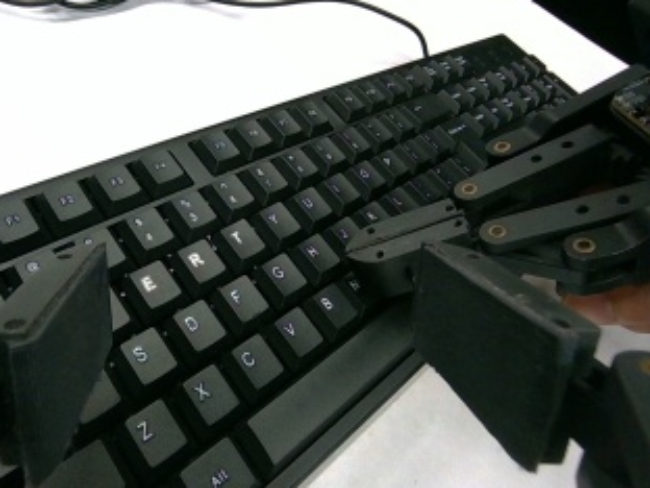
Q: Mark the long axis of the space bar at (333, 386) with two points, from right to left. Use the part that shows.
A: (416, 317) and (249, 456)
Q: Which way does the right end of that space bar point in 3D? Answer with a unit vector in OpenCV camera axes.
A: [0.64, -0.38, 0.67]
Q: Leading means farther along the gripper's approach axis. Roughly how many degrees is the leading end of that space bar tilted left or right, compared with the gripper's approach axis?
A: Right by 52°.
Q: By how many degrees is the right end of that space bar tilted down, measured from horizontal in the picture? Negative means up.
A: -40
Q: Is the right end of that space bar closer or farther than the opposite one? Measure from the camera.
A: Farther.
